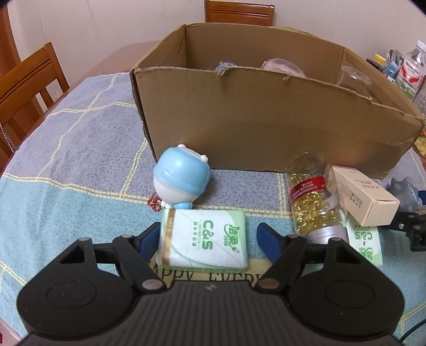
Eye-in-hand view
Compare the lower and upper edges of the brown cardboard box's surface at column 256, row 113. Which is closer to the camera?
the upper edge
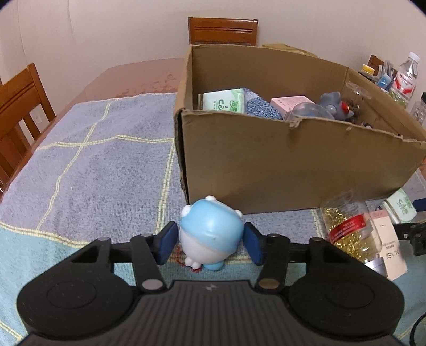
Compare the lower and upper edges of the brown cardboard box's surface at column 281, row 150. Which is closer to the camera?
the upper edge
